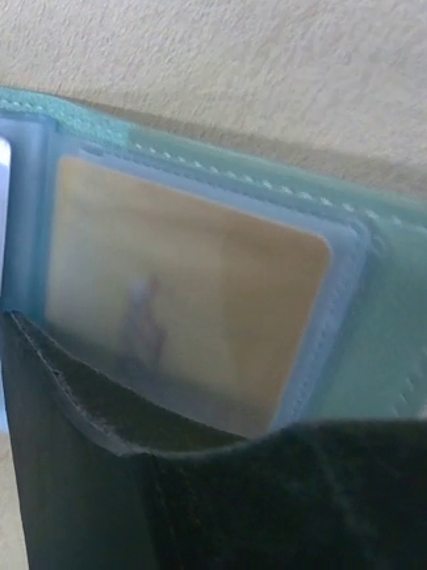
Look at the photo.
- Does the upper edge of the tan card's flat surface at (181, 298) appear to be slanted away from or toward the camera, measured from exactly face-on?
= toward the camera
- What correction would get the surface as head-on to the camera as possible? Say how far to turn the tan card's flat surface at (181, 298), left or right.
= turn it 12 degrees right
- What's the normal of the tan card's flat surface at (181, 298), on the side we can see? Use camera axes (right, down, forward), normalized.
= [-0.15, 0.44, -0.89]
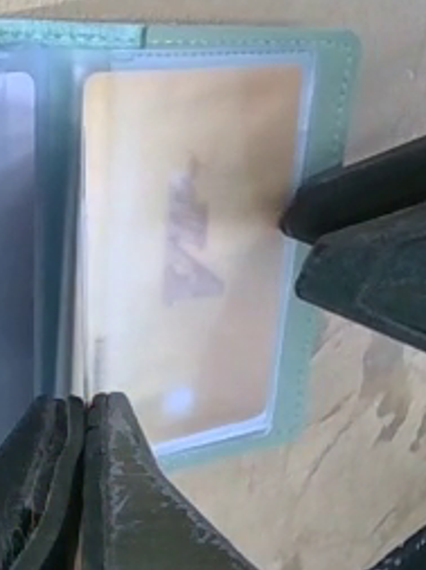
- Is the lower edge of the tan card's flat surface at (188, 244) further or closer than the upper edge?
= further
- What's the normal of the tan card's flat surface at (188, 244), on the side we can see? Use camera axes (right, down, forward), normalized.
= [0.71, 0.31, -0.64]
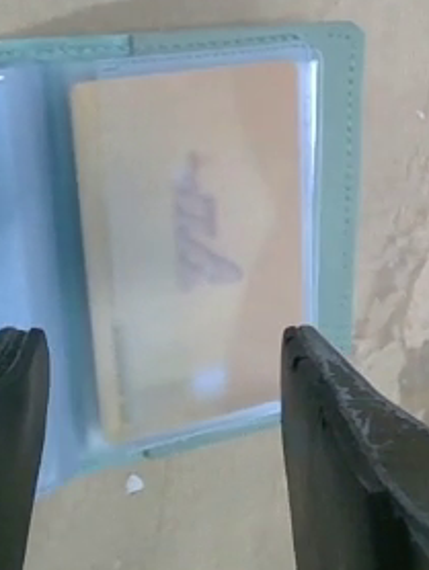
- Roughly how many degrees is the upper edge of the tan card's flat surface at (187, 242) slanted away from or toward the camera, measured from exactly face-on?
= 17 degrees toward the camera
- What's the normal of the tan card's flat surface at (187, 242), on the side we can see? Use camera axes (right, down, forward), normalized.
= [0.42, 0.31, -0.85]
